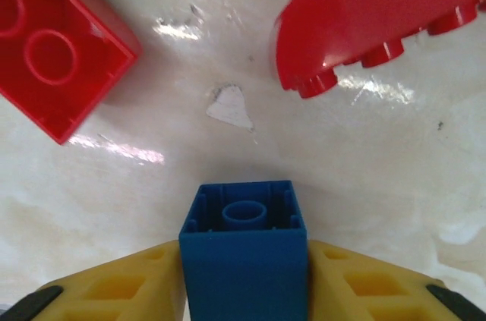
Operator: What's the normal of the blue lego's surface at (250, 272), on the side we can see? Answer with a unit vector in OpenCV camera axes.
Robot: (-0.02, 0.27, -0.96)
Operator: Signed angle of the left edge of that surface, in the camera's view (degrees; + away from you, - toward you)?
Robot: 0
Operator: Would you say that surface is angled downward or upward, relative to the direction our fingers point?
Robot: Up
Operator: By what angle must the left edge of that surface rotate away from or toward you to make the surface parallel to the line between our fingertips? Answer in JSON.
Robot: {"turn": "toward", "degrees": 2}
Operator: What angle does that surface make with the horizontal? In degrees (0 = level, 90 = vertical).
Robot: 3°
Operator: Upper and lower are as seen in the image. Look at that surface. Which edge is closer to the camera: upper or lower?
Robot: The upper edge
